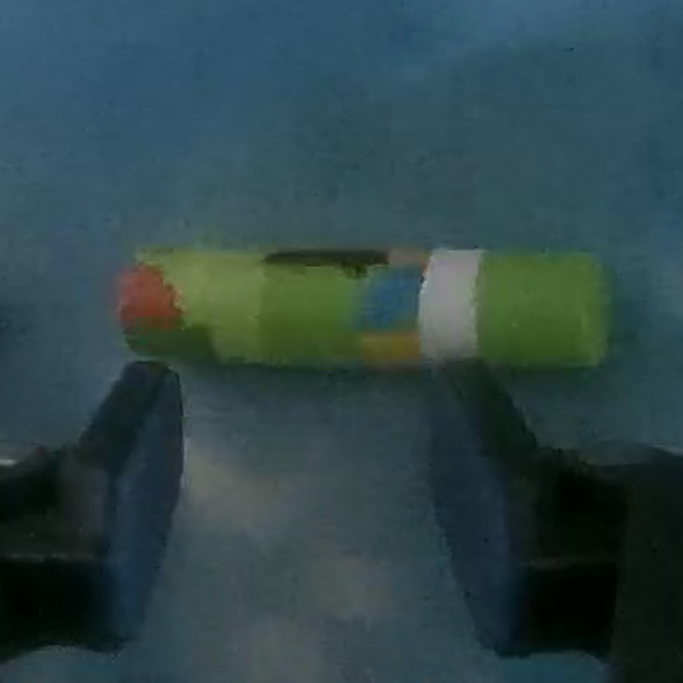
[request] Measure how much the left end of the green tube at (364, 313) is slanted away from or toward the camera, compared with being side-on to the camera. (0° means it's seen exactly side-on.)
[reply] away by 22°
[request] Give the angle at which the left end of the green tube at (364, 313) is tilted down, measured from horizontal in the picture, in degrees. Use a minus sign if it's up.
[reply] 0
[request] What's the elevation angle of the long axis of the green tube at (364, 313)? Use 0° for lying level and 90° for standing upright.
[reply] 1°
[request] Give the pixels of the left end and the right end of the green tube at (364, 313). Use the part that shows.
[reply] (117, 311) and (612, 311)
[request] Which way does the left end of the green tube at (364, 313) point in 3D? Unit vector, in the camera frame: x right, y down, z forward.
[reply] (-0.93, -0.01, 0.37)
